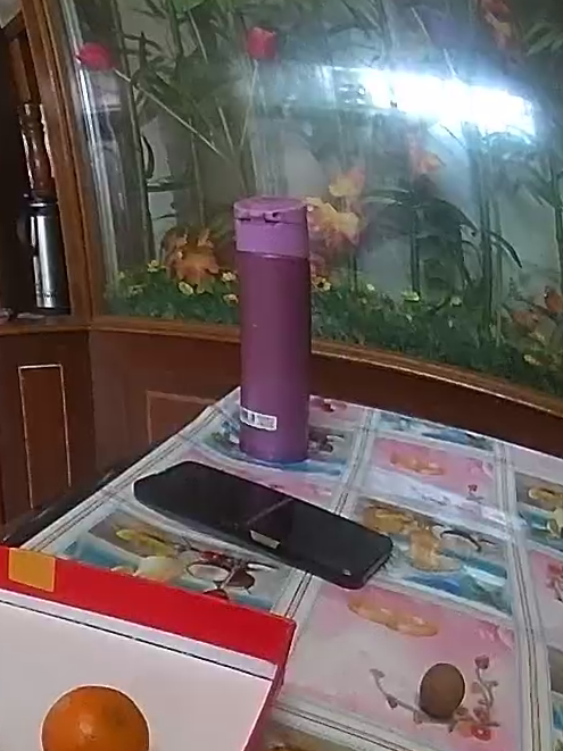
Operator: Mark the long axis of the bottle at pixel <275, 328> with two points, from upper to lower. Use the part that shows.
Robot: <269, 196> and <271, 462>
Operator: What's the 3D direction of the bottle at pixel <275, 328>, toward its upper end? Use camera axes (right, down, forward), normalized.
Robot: x=0.08, y=-0.98, z=-0.17
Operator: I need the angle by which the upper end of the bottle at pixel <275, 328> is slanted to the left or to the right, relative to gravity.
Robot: 0 deg.
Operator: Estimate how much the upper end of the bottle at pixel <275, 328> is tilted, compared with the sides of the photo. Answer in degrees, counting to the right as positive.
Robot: -1
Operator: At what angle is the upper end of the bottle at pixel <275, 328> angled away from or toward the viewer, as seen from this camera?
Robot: Toward the viewer by 7 deg.
